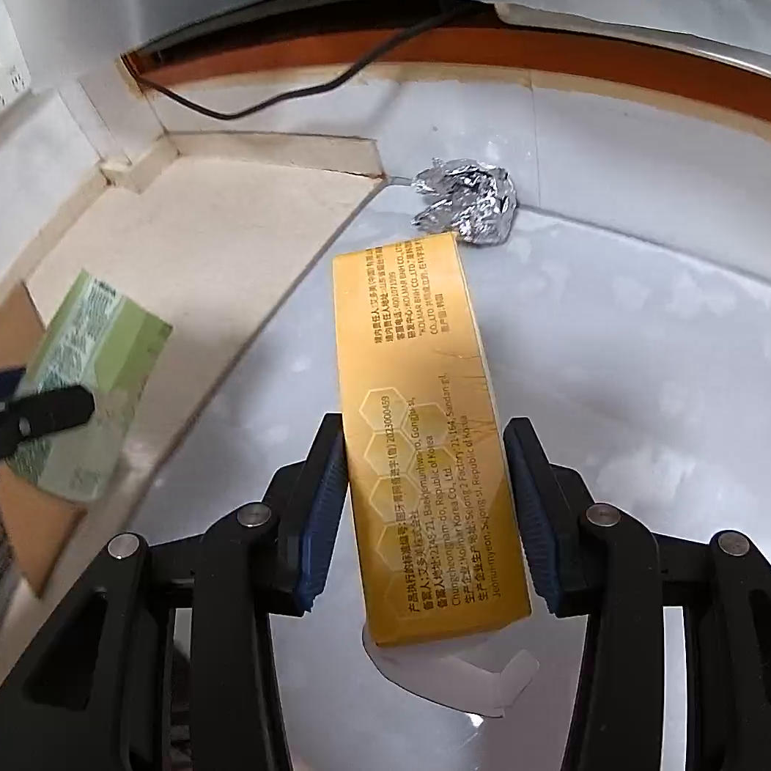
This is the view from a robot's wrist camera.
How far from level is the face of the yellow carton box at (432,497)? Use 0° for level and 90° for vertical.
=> 11°
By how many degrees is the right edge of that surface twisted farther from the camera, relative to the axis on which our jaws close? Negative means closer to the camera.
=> -4
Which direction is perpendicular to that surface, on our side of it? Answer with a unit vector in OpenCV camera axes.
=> [-0.14, -0.33, -0.94]
